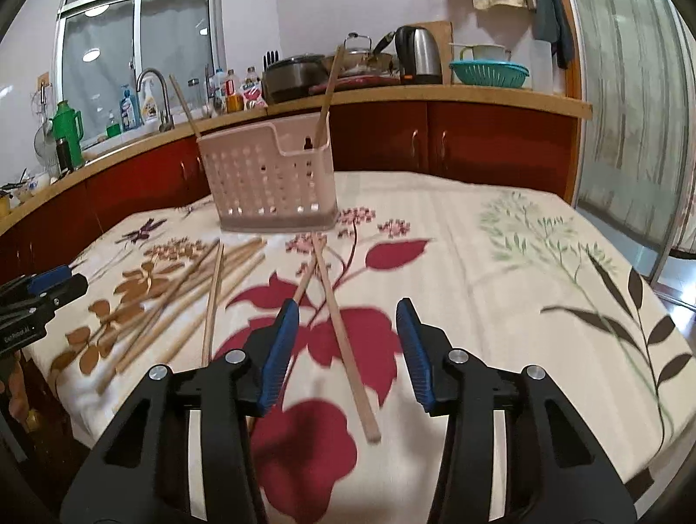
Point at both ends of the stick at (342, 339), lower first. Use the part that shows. (375, 443) and (313, 232)
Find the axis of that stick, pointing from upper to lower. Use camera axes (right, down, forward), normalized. (0.23, 0.56, -0.79)
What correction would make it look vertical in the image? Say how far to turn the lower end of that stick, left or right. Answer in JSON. {"turn": "left", "degrees": 17}
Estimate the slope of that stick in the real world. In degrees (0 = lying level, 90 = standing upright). 2 deg
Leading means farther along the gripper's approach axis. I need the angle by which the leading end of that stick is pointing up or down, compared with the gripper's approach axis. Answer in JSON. {"direction": "up", "degrees": 16}
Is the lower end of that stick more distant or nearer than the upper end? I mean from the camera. Nearer
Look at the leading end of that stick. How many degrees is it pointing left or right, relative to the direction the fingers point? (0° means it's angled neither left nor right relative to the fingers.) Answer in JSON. {"direction": "left", "degrees": 14}
